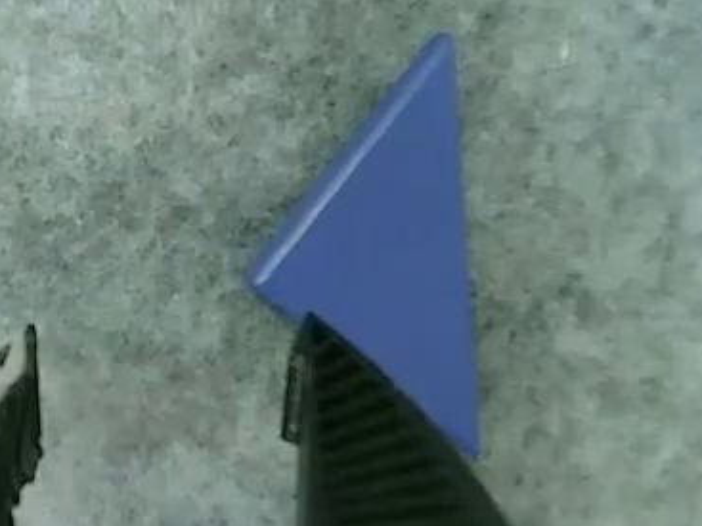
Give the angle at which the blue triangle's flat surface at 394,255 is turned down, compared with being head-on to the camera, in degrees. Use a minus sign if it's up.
9

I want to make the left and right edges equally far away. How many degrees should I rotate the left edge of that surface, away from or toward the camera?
Turn it away from the camera by 22°

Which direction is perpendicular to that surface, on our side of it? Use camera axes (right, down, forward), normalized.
[0.32, 0.16, -0.93]

